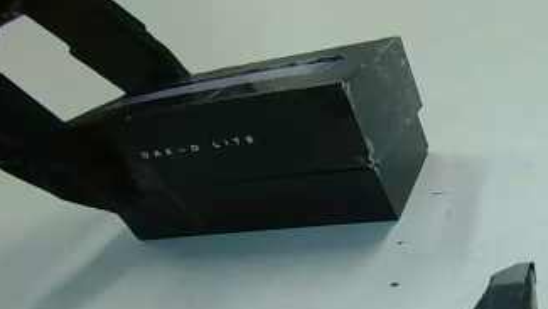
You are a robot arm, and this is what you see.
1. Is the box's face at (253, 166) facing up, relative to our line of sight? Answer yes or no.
no
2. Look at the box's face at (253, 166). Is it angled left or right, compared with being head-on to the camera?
left
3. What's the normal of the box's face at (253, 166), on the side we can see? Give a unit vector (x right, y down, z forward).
[-0.48, 0.44, -0.76]
